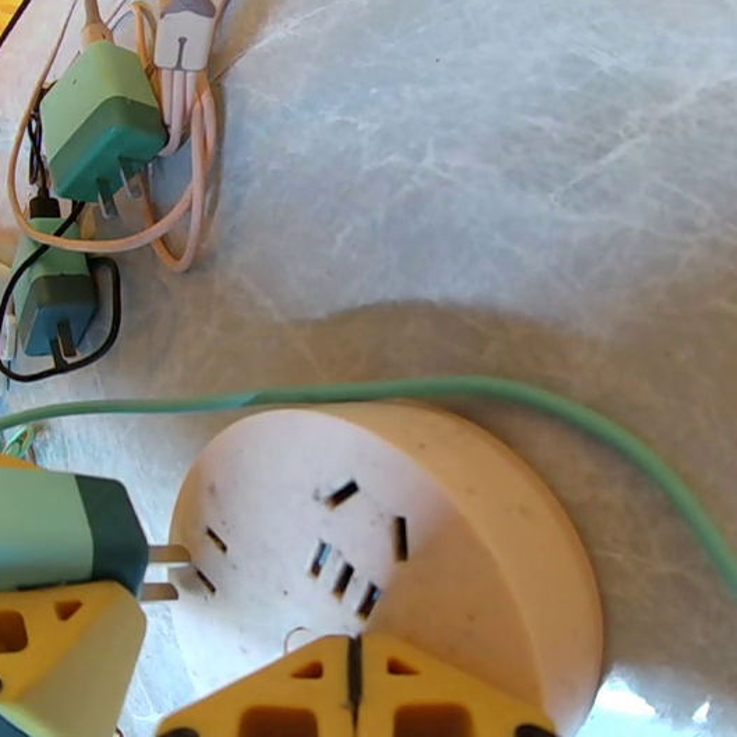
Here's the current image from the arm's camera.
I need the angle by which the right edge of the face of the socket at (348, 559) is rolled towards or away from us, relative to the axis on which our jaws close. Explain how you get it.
Normal (right, down, forward): (-0.62, 0.03, -0.78)
Line between the fingertips: (1.00, -0.01, 0.02)
Result: towards by 40 degrees

